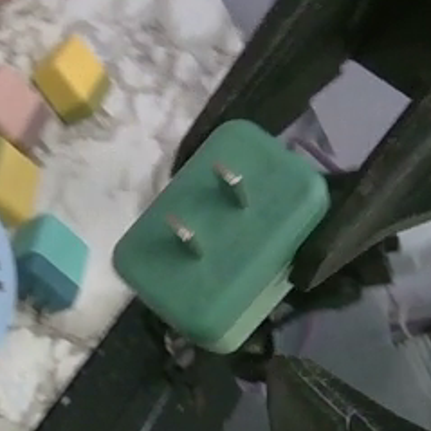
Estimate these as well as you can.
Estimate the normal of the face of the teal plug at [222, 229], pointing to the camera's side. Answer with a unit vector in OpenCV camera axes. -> x=-0.13, y=-0.24, z=-0.96
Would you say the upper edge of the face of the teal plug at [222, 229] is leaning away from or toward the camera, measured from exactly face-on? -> Away
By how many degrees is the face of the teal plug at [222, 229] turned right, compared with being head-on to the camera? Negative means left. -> -7
